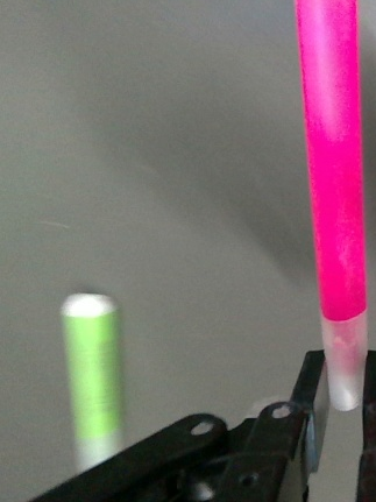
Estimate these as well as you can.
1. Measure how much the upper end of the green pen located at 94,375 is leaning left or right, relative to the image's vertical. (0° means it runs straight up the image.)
3 deg left
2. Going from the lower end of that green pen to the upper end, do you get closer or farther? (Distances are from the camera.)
closer
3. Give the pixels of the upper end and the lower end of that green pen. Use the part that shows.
89,292 and 100,465
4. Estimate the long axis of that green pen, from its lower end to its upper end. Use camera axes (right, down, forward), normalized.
[0.04, -0.84, -0.55]
